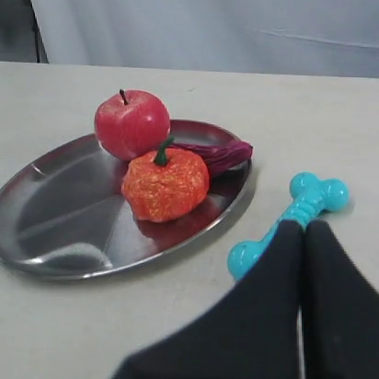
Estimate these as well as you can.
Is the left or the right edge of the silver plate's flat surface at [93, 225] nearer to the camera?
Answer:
The right edge.
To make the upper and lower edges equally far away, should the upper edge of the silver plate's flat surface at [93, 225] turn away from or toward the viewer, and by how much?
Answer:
Turn it 53 deg toward the viewer.
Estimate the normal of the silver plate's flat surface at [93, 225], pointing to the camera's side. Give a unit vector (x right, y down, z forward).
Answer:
[-0.20, -0.80, -0.57]
